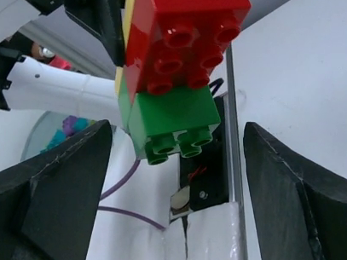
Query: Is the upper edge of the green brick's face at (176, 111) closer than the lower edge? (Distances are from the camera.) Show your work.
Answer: Normal (right, down, forward): [0.16, -0.32, -0.94]
Result: No
